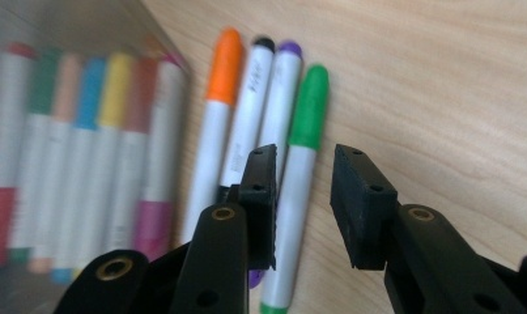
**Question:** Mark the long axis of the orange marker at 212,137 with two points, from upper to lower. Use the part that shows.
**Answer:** 234,29 and 191,243

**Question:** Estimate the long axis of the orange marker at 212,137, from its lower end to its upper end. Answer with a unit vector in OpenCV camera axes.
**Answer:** [0.17, -0.98, 0.11]

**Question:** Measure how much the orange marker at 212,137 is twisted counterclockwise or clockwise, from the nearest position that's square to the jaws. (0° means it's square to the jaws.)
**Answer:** Clockwise by 10 deg.

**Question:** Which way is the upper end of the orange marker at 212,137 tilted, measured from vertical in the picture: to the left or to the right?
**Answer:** To the right.

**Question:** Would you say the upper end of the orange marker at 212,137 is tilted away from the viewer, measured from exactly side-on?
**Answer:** Yes.

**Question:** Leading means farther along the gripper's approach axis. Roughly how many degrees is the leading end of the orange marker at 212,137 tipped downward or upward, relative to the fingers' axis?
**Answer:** Upward by 65 deg.

